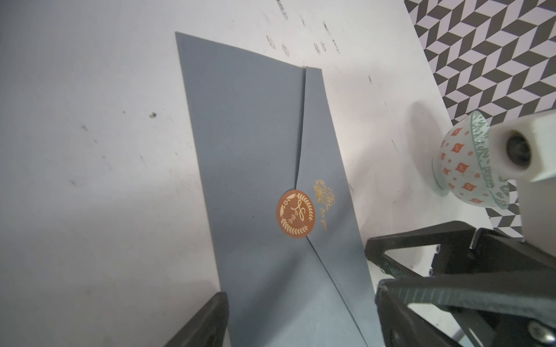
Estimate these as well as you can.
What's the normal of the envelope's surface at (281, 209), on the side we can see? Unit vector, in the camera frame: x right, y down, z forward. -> [0.46, -0.26, -0.85]
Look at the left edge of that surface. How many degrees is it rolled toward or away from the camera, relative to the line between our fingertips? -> 32° toward
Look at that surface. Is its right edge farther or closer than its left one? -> farther
